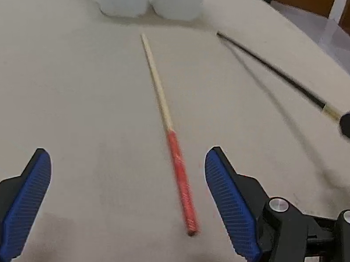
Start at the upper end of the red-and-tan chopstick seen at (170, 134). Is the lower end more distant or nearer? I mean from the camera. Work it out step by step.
Ends: lower (194, 235); upper (143, 32)
Axis, upper to lower (right, down, forward): (0.20, 0.74, -0.65)
Result: nearer
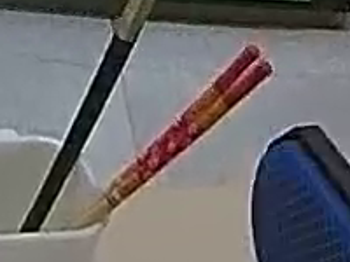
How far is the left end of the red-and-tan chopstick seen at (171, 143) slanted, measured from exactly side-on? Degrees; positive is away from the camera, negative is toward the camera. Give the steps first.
Ends: left (75, 228); right (263, 55)
Axis, right to left (right, down, forward): (-0.63, 0.58, 0.52)
Result: 33
